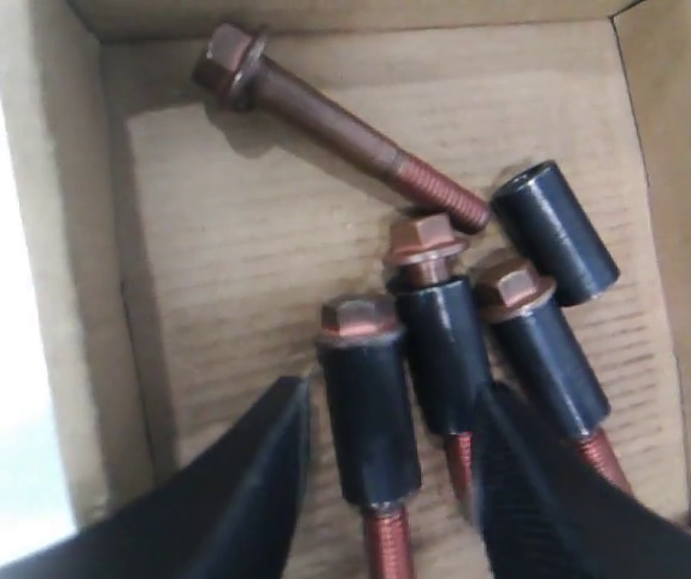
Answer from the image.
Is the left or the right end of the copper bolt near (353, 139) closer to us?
left

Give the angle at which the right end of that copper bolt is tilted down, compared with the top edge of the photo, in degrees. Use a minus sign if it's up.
32

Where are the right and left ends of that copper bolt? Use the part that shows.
(487, 222) and (206, 47)

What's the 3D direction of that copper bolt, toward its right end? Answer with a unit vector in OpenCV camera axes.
x=0.85, y=0.44, z=0.30

